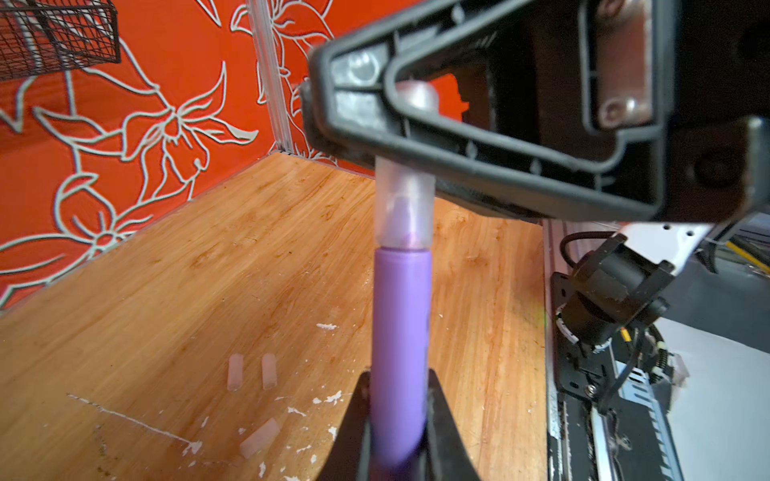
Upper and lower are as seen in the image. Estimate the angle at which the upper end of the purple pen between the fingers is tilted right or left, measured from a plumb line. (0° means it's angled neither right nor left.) 7 degrees left
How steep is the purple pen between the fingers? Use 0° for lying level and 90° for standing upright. 51 degrees
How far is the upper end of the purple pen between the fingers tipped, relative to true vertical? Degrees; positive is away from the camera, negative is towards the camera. 39
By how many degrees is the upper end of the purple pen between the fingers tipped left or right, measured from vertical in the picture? 1 degree right
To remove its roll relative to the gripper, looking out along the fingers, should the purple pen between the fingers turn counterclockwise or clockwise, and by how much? Turn it 2 degrees counterclockwise
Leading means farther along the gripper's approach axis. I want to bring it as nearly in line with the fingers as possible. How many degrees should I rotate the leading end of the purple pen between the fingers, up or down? Turn it 65 degrees down
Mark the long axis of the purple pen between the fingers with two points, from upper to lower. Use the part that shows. x=405, y=157 and x=398, y=470
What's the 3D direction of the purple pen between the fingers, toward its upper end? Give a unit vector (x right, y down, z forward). (0.02, -1.00, -0.05)
